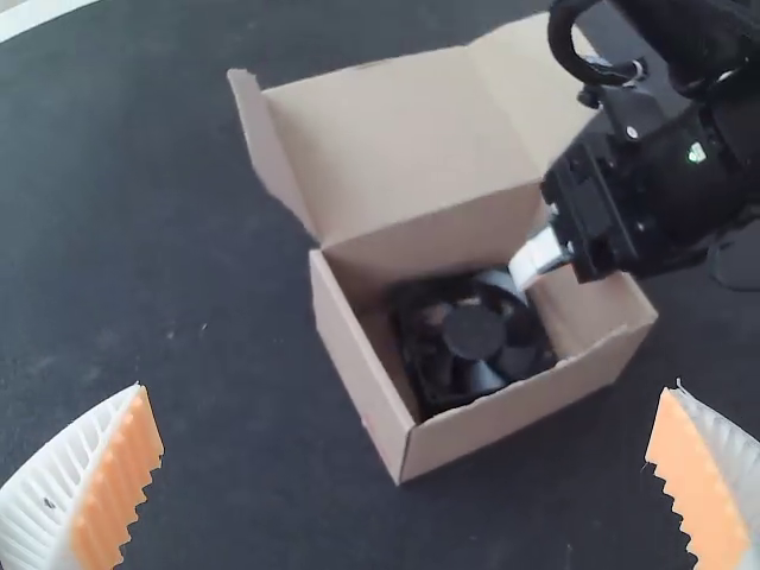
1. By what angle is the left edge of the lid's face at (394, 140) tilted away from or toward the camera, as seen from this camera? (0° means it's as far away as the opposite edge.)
toward the camera by 11 deg
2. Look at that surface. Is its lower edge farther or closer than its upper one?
closer
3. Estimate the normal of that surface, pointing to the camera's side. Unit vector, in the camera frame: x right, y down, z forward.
x=0.14, y=-0.39, z=-0.91
